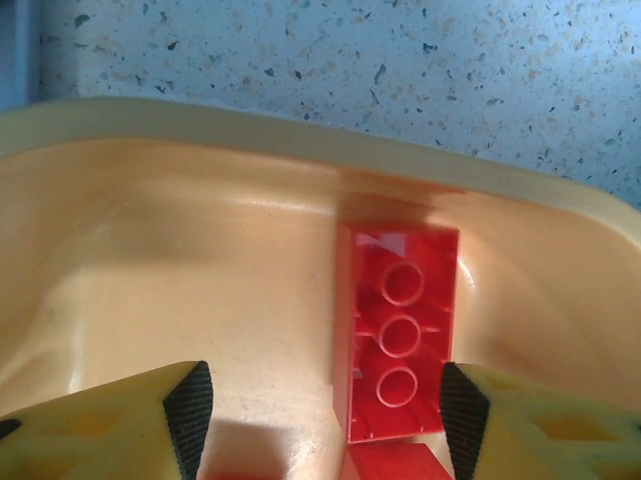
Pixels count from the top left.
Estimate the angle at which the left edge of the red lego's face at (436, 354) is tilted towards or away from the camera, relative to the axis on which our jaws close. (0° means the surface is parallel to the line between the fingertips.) Towards the camera by 7 degrees.
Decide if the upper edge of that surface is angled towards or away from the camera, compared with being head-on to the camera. Towards the camera.
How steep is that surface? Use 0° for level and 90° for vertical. 5 degrees.
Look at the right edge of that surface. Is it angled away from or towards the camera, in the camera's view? Away from the camera.
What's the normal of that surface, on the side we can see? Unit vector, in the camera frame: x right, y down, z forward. x=0.10, y=0.14, z=-0.99
